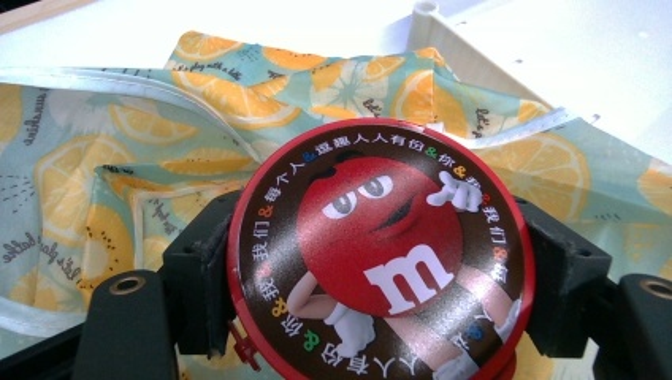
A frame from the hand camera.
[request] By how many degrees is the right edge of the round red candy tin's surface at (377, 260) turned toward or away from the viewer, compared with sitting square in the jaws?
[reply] 3° away from the viewer.
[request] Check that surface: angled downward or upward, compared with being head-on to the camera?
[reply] Upward.
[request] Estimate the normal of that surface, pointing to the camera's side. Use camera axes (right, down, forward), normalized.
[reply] [0.05, -0.41, -0.91]
